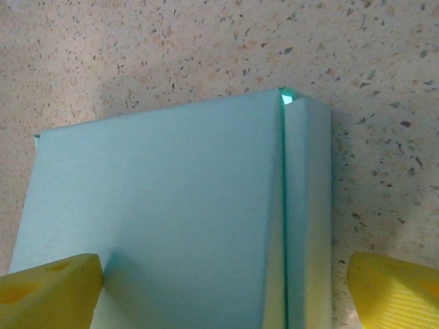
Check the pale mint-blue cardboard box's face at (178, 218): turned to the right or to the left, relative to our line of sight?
To the left.
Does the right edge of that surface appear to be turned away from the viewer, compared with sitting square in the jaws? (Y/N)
N
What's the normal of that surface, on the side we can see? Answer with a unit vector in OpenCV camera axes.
[-0.47, -0.25, -0.85]
